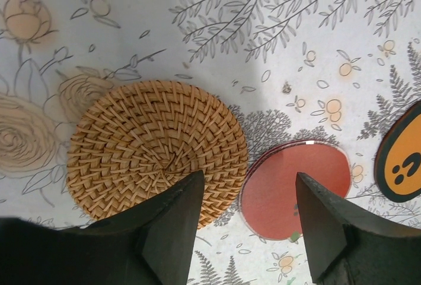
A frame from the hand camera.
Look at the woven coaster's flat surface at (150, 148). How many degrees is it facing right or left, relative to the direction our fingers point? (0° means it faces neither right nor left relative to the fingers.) 15° right
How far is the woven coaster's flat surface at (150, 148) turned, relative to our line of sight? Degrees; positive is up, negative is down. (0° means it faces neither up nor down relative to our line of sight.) -21
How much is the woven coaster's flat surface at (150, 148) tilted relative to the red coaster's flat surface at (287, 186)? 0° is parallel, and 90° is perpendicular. 3°
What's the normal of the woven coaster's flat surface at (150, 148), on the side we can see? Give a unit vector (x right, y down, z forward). x=0.08, y=0.33, z=-0.94
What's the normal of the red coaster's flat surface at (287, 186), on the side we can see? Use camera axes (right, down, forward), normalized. x=0.13, y=0.35, z=-0.93
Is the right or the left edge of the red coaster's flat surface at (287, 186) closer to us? left
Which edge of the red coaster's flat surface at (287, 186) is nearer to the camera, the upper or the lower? upper
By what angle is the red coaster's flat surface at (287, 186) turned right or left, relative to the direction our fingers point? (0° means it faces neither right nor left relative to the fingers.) 18° right
